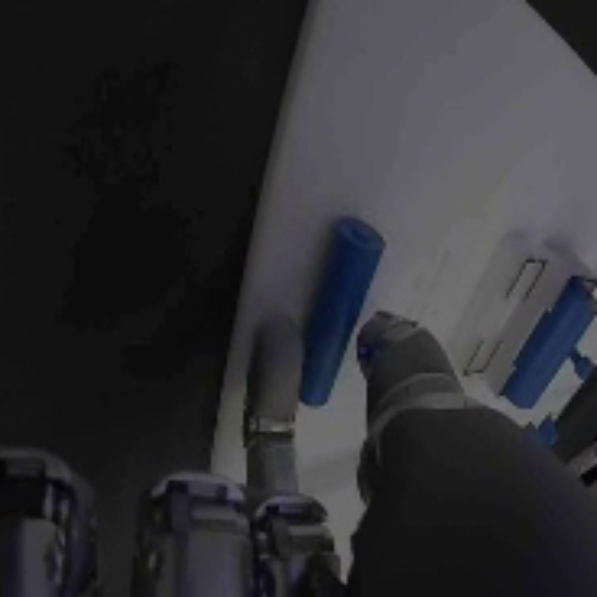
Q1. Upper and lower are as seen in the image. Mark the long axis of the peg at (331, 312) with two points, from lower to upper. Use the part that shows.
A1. (302, 403) and (361, 220)

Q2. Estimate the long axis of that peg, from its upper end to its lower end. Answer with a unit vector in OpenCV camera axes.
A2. x=-0.25, y=0.77, z=0.59

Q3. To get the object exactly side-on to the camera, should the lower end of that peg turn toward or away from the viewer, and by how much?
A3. Turn it toward the viewer by 38 degrees.

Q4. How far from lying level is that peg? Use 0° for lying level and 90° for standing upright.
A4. 4 degrees.

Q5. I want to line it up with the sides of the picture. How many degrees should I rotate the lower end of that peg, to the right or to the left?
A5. Turn it right by 18 degrees.

